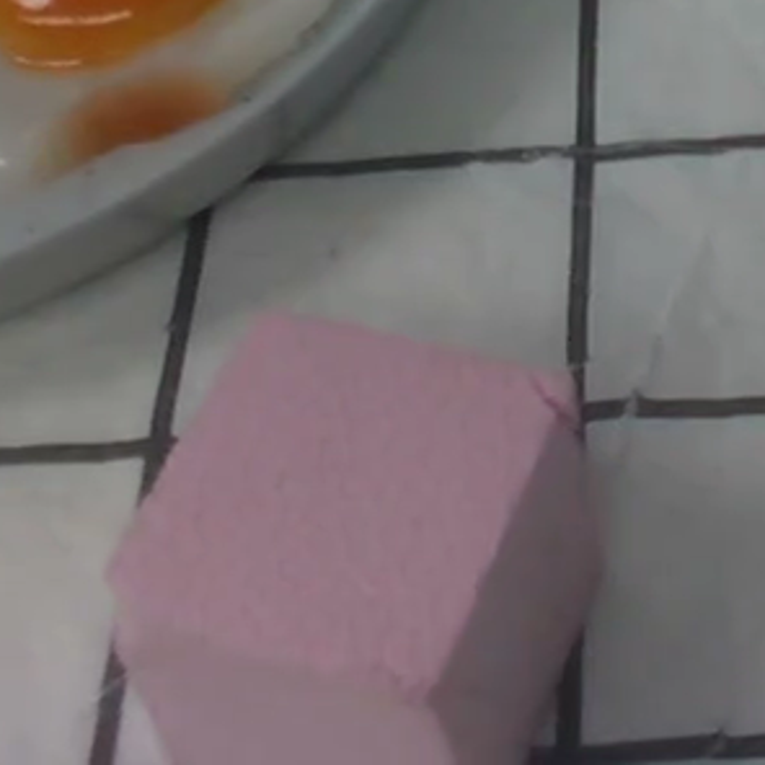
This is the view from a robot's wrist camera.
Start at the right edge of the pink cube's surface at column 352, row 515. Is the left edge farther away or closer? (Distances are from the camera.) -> Farther away.
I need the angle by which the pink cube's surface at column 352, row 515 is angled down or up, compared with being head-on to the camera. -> 29 degrees up.
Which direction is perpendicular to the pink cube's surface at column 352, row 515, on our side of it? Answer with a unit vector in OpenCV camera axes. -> x=-0.17, y=-0.52, z=-0.83
